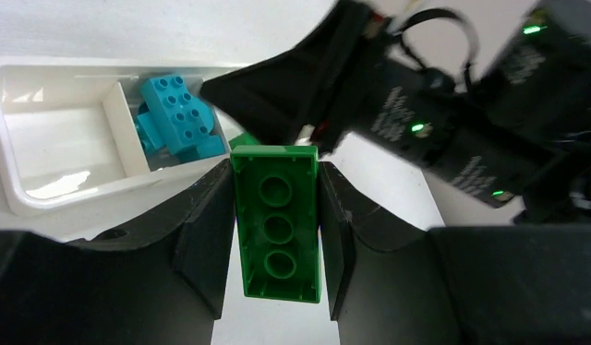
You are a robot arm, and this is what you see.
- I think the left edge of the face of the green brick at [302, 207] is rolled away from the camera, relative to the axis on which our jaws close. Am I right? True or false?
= true
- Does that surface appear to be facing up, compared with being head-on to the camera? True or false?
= false
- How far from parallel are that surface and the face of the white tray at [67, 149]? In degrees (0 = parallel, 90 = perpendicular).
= 71 deg
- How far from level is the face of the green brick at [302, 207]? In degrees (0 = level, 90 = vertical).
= 73 deg
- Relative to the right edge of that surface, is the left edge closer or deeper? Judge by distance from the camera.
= deeper
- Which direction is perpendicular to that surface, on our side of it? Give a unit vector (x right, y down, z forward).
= (-0.21, 0.38, -0.90)
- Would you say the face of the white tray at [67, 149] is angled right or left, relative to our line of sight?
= right
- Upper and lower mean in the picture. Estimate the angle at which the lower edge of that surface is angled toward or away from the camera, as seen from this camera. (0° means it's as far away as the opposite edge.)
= 20 deg toward
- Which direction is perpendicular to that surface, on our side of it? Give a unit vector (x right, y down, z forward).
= (0.70, -0.30, -0.65)
